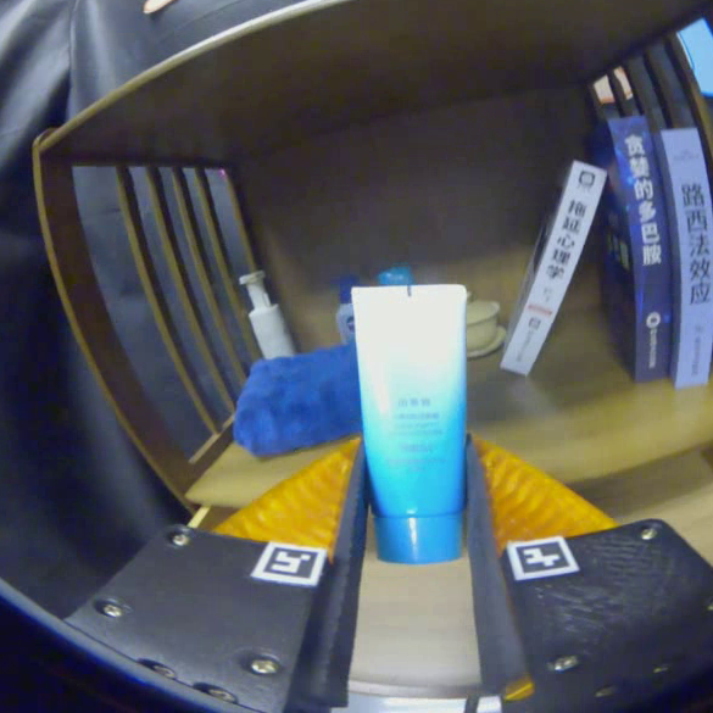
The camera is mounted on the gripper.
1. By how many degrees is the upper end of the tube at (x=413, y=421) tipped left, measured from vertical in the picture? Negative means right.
2
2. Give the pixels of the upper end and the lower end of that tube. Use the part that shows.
(x=408, y=275) and (x=419, y=564)
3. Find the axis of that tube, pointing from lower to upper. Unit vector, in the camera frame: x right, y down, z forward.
[-0.01, -1.00, 0.03]
